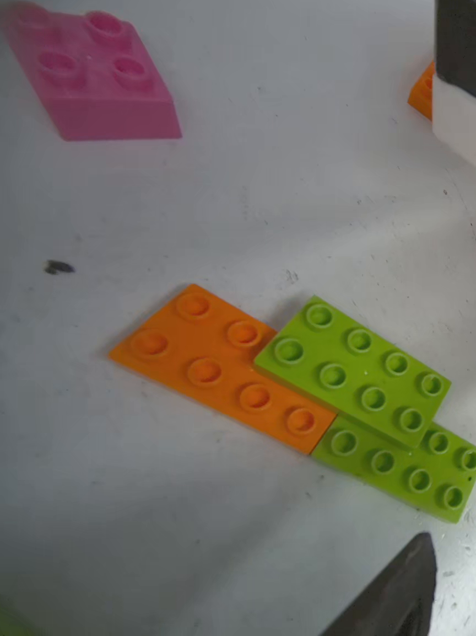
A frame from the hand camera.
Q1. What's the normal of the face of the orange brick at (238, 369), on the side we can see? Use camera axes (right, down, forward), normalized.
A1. (-0.14, -0.33, -0.94)

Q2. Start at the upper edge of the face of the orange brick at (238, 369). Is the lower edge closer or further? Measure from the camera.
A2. closer

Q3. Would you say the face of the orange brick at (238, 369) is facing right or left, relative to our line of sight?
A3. left

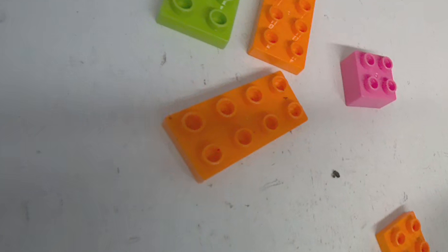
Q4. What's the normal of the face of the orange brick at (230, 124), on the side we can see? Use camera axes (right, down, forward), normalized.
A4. (0.27, -0.23, -0.93)

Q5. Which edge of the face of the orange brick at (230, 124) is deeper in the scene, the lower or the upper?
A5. upper

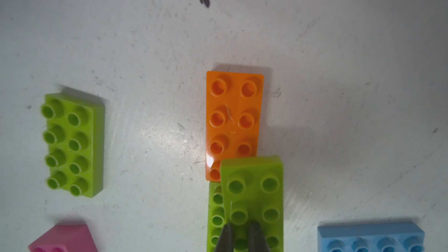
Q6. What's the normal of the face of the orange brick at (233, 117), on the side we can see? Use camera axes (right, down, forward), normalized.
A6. (0.00, 0.24, -0.97)

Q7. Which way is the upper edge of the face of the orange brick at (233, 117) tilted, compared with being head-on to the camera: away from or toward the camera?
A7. toward

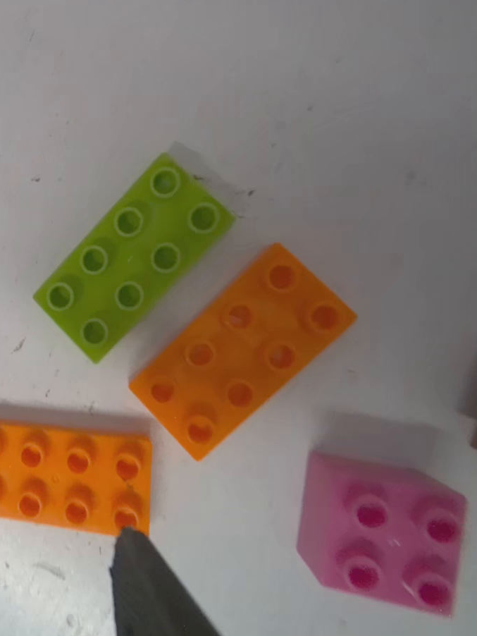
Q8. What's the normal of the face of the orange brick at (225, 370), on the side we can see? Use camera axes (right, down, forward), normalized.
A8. (0.27, 0.05, -0.96)

